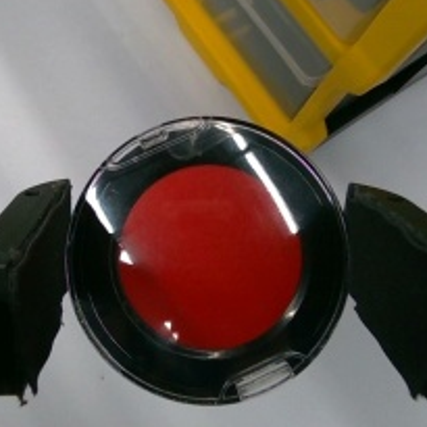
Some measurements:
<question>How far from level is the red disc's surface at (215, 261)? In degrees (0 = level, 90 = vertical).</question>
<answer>9°</answer>
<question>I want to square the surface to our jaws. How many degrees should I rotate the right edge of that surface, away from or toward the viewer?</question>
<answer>Turn it away from the viewer by 1°</answer>
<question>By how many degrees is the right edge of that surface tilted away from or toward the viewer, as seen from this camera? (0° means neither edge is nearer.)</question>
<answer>Away from the viewer by 6°</answer>
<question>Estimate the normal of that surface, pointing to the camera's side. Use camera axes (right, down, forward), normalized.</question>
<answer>(0.10, -0.01, -0.99)</answer>
